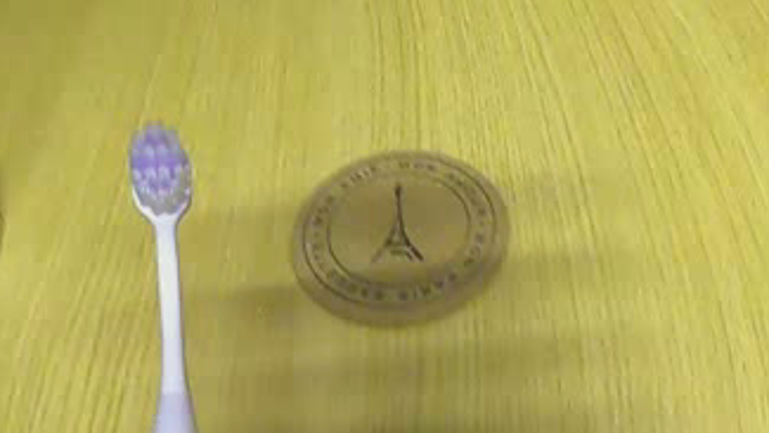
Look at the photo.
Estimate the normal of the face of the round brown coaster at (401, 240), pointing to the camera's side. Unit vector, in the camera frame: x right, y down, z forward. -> [-0.14, -0.58, -0.80]
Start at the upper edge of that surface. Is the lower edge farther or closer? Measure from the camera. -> Closer
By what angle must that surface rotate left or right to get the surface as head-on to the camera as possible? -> Turn it right by 8 deg
